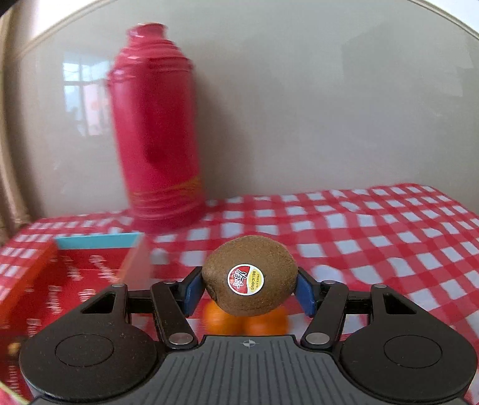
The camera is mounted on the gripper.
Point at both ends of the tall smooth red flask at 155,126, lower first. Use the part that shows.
169,230 and 153,23
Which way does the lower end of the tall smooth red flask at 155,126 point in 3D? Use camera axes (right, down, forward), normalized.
x=0.03, y=0.92, z=0.40
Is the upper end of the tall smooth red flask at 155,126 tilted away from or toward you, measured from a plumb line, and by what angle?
0 degrees
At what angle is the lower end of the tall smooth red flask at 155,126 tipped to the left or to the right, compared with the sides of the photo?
To the right by 4 degrees
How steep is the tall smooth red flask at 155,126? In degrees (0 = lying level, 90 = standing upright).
87 degrees
